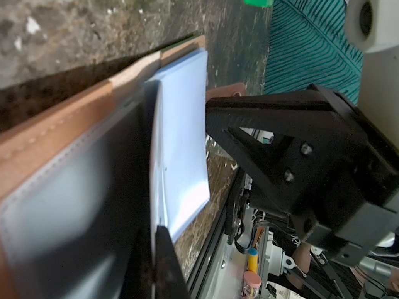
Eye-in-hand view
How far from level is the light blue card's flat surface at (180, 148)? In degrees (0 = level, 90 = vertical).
5 deg
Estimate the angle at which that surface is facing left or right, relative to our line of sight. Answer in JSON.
{"direction": "right", "degrees": 65}
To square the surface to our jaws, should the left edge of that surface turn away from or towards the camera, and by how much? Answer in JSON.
{"turn": "away", "degrees": 56}
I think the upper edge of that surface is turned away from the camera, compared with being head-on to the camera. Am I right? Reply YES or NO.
NO
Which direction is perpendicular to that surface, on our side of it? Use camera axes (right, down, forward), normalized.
(0.91, 0.20, -0.36)
